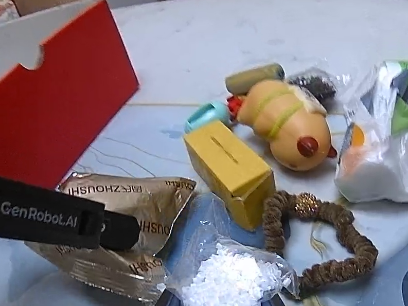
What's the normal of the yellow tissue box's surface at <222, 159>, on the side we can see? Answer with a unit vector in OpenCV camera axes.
[-0.27, -0.73, -0.63]
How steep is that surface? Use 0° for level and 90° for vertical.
2°
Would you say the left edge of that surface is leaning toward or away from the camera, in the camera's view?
away
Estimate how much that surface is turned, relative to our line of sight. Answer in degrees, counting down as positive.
-48
